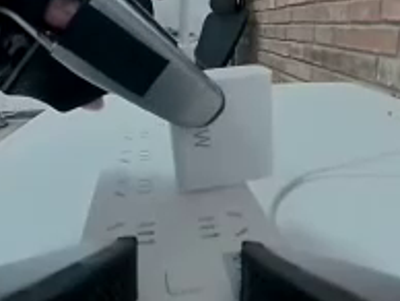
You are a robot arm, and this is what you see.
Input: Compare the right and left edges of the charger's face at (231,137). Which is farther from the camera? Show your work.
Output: Normal (right, down, forward): (0.19, 0.38, -0.91)
Result: right
